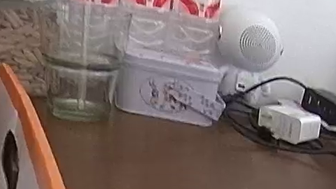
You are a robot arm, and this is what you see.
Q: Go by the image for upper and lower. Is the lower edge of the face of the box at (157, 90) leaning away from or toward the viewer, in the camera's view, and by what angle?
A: 12 deg away
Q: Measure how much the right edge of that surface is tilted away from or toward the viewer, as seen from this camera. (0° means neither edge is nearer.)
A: 4 deg away
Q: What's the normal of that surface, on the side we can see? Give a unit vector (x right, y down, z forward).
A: [0.09, 0.21, -0.97]
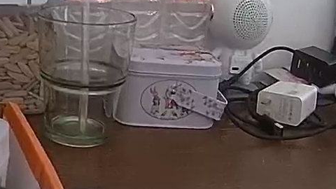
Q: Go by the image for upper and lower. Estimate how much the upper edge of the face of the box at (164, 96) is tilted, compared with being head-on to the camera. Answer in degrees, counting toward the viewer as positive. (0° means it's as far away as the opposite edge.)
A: 16
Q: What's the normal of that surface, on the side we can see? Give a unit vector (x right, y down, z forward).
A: [0.24, 0.26, -0.94]
